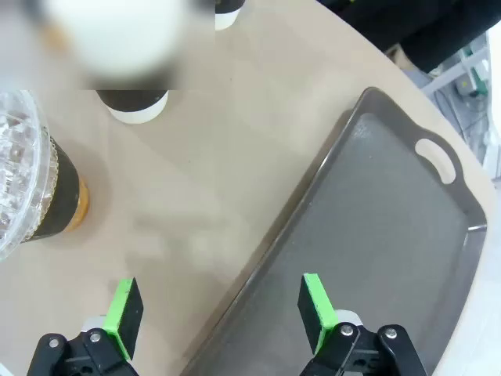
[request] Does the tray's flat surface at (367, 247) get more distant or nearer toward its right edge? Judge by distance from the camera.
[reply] more distant
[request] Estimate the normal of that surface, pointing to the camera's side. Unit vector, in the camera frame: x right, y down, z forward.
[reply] [0.26, -0.18, -0.95]
